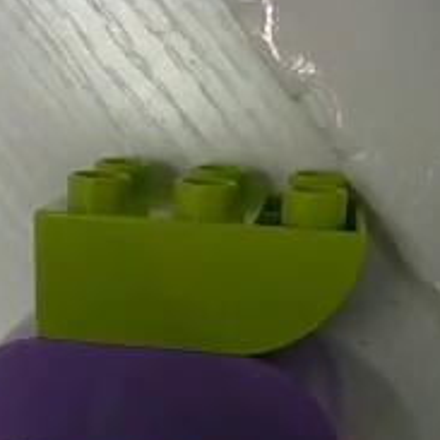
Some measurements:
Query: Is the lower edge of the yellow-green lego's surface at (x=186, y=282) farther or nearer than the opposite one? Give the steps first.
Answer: Normal (right, down, forward): (-0.11, 0.13, -0.99)
Result: farther
